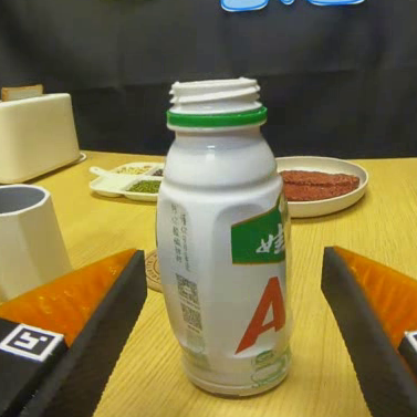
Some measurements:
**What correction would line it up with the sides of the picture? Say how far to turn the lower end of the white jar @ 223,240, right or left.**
turn it 5 degrees left

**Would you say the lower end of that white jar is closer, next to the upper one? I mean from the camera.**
no

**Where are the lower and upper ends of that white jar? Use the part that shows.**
238,396 and 213,80

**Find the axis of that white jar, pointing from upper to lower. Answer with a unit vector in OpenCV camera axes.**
(0.06, 0.95, 0.30)

